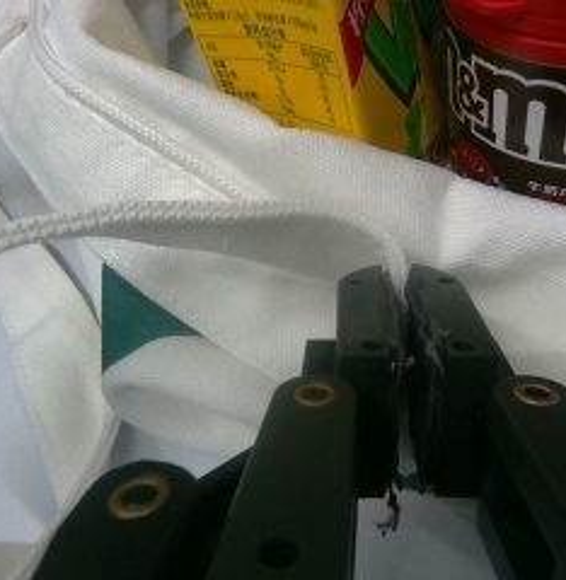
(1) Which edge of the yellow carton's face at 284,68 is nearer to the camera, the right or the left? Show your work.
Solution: Normal (right, down, forward): x=-0.51, y=0.77, z=-0.38
Result: The right edge
